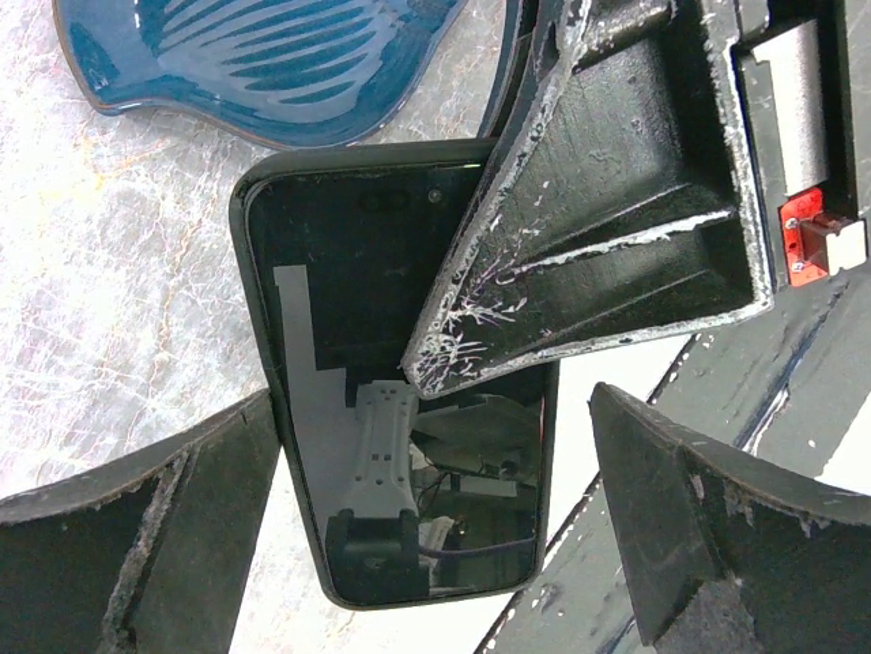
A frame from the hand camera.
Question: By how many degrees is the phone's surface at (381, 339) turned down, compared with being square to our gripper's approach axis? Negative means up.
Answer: -21

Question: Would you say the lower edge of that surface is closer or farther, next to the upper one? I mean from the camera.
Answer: farther

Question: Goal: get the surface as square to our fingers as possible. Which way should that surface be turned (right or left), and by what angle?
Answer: turn it 6 degrees left

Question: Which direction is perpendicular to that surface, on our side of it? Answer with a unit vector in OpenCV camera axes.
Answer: (0.08, 0.49, -0.87)

